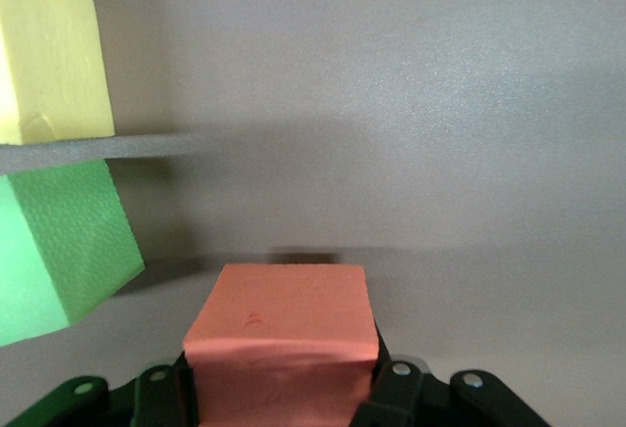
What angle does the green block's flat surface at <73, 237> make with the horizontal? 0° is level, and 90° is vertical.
90 deg
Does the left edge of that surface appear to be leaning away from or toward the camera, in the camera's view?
toward
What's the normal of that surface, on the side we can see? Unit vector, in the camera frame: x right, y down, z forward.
[0.96, -0.25, -0.08]
